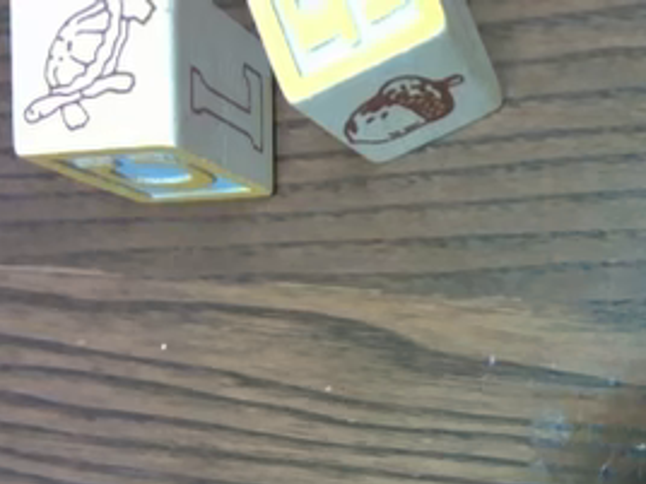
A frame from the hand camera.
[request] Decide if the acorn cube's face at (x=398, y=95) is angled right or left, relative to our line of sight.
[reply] Right.
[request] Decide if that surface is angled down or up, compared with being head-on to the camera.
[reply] Down.
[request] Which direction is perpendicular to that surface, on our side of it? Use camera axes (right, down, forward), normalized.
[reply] x=0.29, y=0.87, z=-0.40
